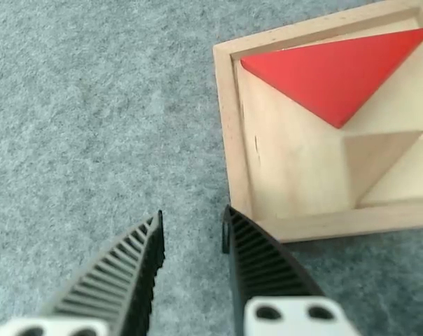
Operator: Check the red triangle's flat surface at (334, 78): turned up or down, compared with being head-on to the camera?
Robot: up
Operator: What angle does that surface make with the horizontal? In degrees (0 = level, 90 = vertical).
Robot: 1°
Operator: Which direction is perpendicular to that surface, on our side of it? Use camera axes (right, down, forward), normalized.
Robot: [-0.27, -0.32, -0.91]
